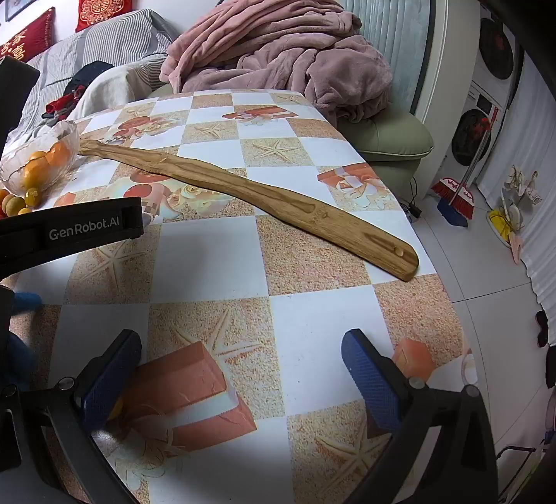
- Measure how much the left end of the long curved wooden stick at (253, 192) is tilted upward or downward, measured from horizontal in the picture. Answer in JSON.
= {"direction": "up", "degrees": 20}
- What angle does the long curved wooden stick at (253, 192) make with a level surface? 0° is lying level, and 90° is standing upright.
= 0 deg.
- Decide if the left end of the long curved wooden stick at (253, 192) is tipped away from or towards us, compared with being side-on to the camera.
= Away.
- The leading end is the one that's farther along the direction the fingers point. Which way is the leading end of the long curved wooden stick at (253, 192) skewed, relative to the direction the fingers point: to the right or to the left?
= Left.
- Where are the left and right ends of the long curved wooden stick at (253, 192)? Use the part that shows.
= (80, 144) and (417, 268)
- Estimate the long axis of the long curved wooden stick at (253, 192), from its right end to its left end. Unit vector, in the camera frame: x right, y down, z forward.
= x=-0.89, y=-0.42, z=0.20
